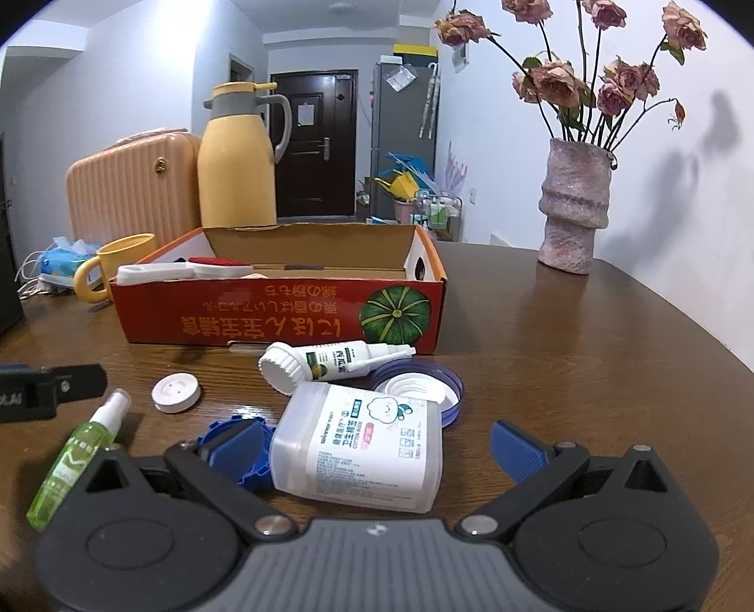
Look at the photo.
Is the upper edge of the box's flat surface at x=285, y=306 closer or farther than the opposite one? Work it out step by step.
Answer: Normal (right, down, forward): x=-0.01, y=0.47, z=-0.88
Result: Closer.
